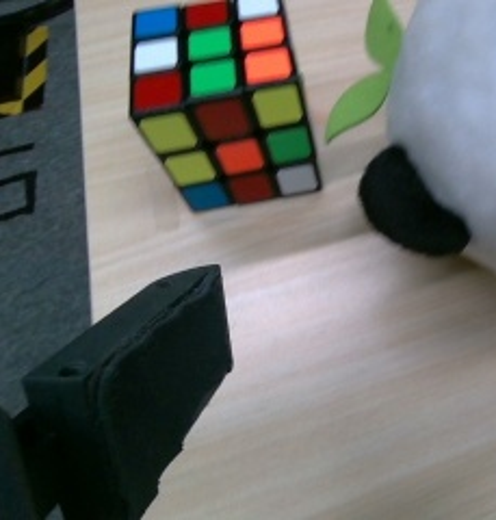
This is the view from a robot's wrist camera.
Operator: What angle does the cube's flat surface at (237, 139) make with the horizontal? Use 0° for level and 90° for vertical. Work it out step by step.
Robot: Normal (right, down, forward): x=0.07, y=0.84, z=-0.53
Up: x=-0.27, y=-0.48, z=-0.83
Result: 89°
